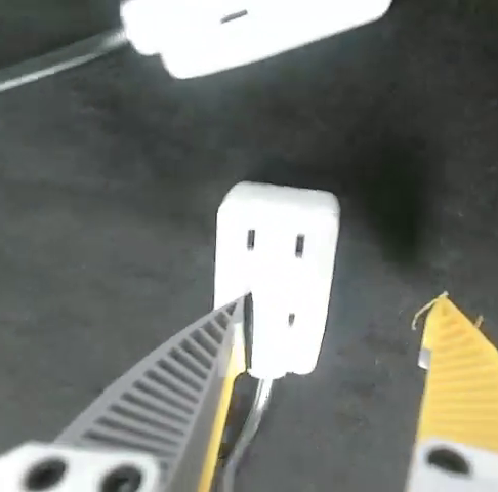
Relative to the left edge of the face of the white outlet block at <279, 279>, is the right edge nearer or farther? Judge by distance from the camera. nearer
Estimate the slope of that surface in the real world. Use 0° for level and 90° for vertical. 3°
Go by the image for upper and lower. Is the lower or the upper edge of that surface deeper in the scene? lower
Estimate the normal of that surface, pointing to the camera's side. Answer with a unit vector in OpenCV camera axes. (-0.22, 0.42, -0.88)
